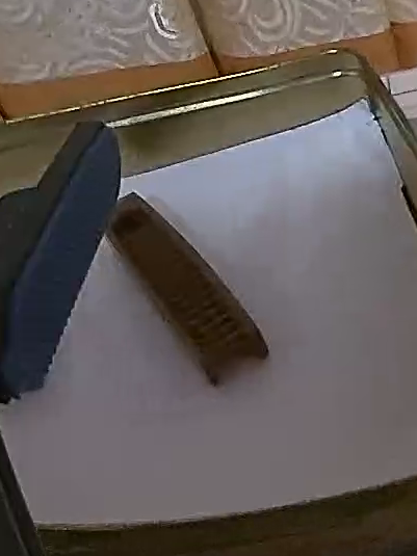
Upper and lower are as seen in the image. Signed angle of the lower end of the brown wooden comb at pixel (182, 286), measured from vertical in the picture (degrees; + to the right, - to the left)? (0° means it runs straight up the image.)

38

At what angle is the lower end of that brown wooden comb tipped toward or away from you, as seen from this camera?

44 deg toward me

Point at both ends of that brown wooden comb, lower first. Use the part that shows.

(250, 368) and (118, 201)

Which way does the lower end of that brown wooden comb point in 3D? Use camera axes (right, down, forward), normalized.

(0.47, 0.57, -0.67)

